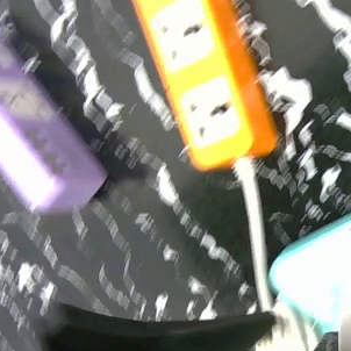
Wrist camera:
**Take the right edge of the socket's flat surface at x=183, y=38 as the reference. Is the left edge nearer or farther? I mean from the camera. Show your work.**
Normal (right, down, forward): x=-0.62, y=0.08, z=-0.78
Result: Farther

